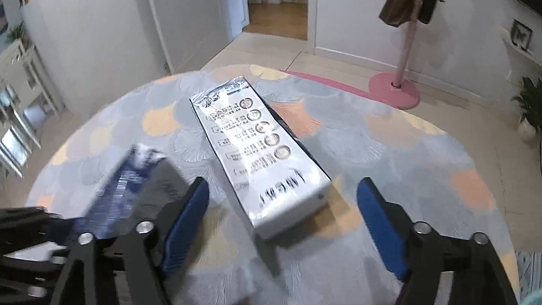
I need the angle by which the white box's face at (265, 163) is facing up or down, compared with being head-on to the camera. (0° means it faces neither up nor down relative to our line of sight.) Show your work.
Normal (right, down, forward): (-0.12, -0.54, -0.83)
Result: Up by 30°.
